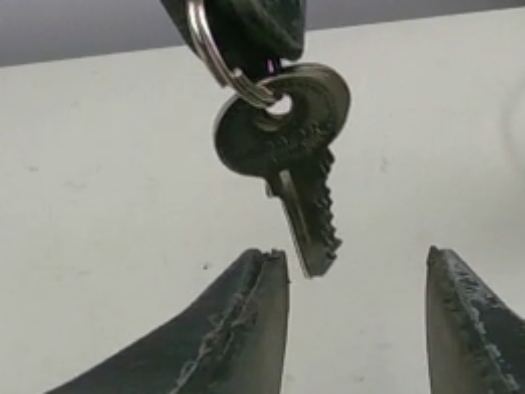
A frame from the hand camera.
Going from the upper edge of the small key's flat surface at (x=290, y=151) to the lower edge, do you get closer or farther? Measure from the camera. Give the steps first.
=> Normal (right, down, forward): x=0.33, y=0.54, z=-0.77
Result: farther
